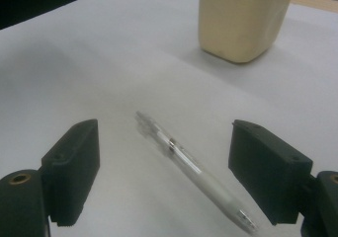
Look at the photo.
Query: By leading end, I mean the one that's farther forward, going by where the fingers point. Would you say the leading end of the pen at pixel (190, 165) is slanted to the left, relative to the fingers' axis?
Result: yes
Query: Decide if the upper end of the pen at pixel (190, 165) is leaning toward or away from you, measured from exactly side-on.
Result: away from me
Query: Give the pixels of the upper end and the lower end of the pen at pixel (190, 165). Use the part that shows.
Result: (137, 111) and (255, 231)
